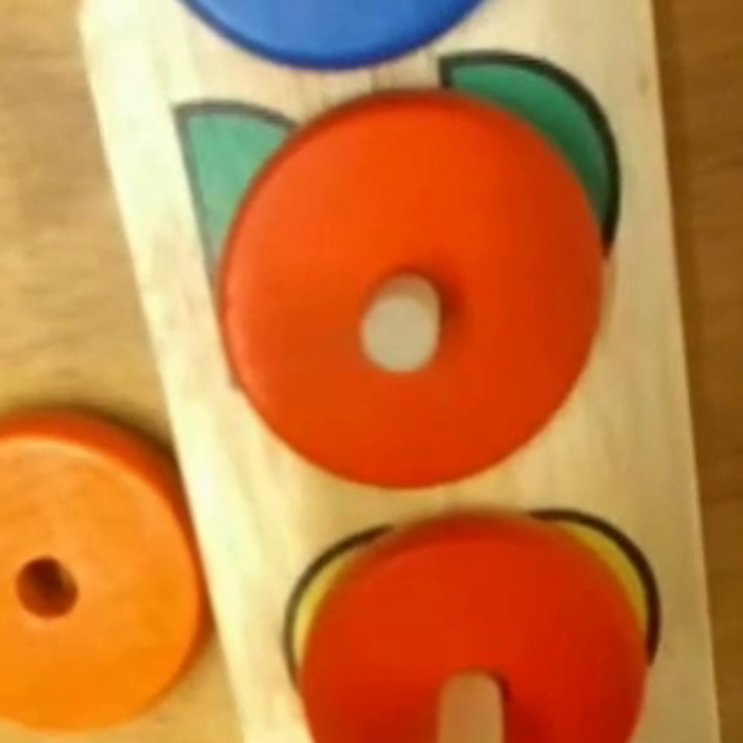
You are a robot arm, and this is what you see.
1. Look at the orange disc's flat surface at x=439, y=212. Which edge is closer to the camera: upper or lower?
The upper edge.
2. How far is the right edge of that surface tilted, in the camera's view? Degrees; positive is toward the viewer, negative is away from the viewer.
-2
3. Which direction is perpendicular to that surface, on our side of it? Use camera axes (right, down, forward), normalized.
x=0.01, y=0.26, z=-0.96
